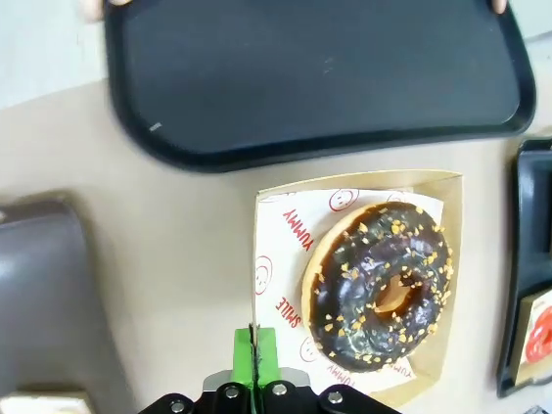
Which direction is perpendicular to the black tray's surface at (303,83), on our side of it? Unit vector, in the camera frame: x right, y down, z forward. x=0.16, y=0.10, z=-0.98
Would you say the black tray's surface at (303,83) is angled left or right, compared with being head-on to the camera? right
